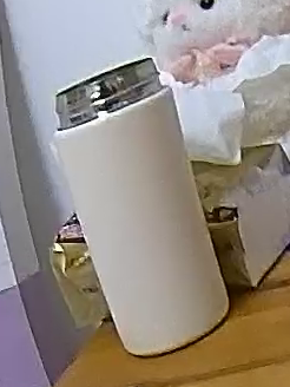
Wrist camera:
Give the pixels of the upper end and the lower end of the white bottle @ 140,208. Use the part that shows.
101,72 and 185,343
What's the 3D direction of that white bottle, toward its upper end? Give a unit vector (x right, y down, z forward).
x=-0.33, y=-0.92, z=-0.23
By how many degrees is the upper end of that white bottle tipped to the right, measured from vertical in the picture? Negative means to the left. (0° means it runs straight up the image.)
-17
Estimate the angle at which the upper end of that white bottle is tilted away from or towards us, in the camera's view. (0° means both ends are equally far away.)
towards by 14°
